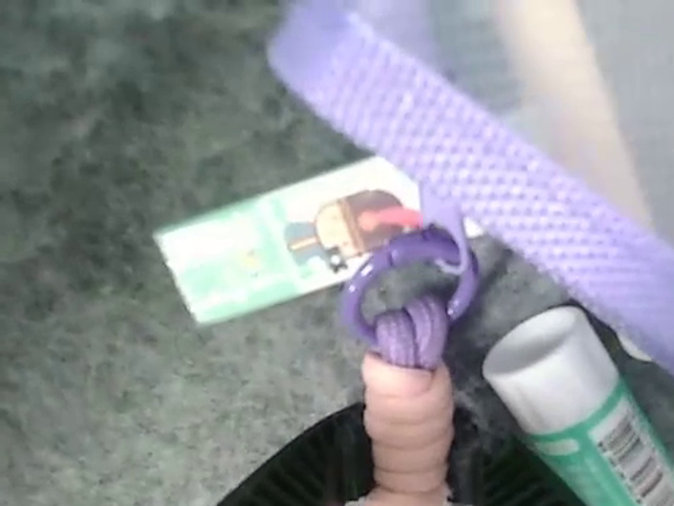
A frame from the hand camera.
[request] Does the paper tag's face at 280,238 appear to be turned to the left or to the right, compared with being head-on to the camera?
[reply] left
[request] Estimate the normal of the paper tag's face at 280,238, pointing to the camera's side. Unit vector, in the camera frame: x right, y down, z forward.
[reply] x=-0.19, y=0.16, z=-0.97
